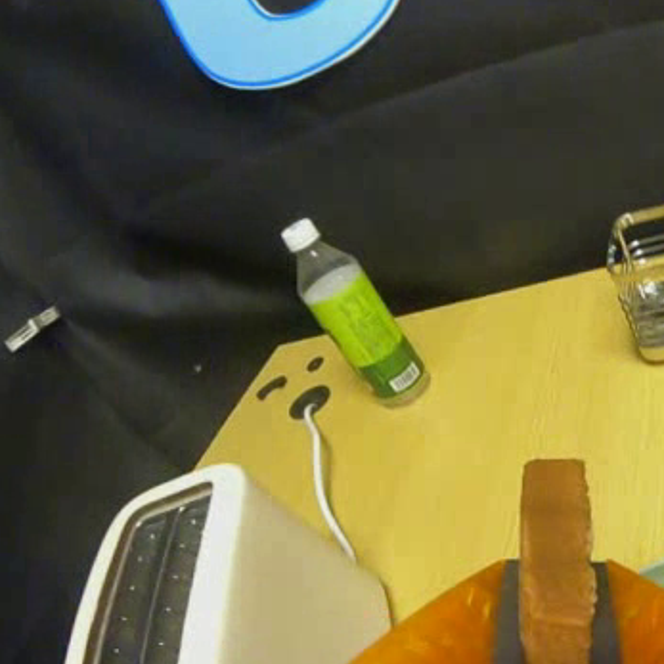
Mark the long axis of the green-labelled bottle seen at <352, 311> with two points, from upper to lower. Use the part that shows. <294, 223> and <413, 398>
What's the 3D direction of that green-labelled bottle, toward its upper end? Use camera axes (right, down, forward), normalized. [-0.52, -0.85, -0.03]
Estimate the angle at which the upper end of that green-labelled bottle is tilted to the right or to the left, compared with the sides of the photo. 34 deg to the left
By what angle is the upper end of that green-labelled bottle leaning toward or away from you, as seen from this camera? 1 deg toward me
